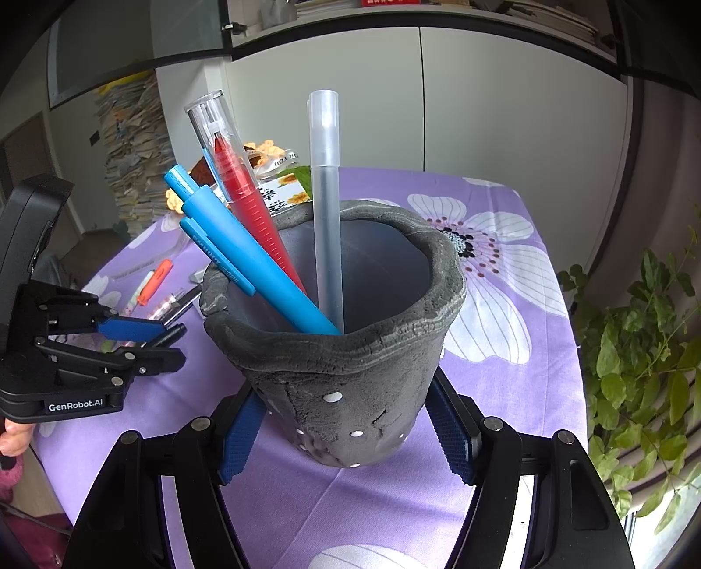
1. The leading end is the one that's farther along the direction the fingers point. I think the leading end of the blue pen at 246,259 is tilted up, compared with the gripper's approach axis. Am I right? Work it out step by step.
Ends: right 332,341; left 165,174
Axis, left to right (right, down, forward): x=0.58, y=0.67, z=0.46
Fingers: x=-0.01, y=-0.20, z=0.98
Result: no
